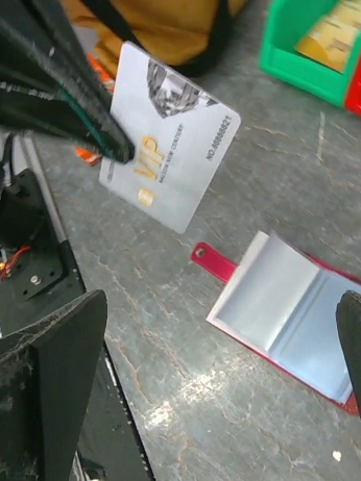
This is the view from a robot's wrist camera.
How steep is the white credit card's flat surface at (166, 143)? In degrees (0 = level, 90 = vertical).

58°

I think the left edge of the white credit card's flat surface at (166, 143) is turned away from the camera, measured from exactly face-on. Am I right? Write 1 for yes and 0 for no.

1

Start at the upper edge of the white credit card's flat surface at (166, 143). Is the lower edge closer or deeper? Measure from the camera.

deeper

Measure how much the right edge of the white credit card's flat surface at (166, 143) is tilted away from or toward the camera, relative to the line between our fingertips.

28° toward

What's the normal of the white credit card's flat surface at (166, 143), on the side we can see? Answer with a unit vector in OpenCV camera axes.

[-0.53, 0.55, -0.64]

